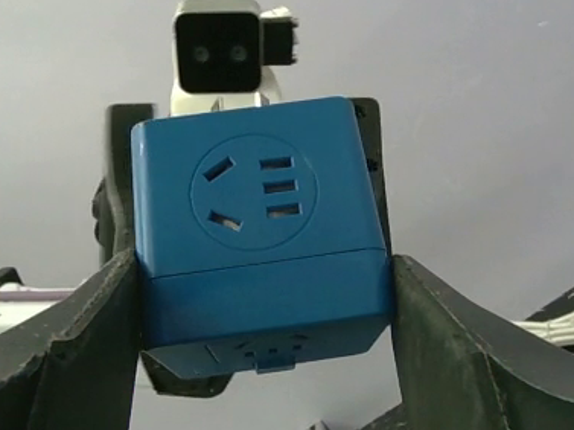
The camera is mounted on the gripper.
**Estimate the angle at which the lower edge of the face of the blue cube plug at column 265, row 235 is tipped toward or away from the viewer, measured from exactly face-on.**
toward the viewer by 16 degrees

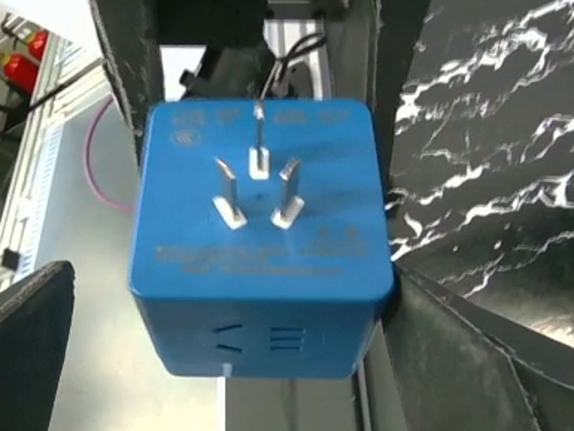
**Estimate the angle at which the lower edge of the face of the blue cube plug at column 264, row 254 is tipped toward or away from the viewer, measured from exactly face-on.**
toward the viewer by 29 degrees

